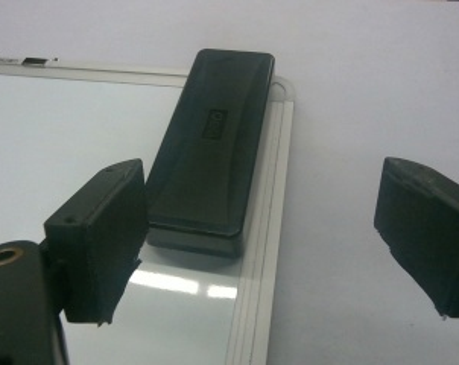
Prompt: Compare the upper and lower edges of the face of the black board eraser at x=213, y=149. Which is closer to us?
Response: lower

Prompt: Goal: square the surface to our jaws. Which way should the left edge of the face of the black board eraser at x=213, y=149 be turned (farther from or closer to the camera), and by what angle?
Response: turn it 3 deg closer to the camera

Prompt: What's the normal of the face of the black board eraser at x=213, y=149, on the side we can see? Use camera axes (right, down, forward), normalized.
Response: x=-0.07, y=-0.54, z=-0.84

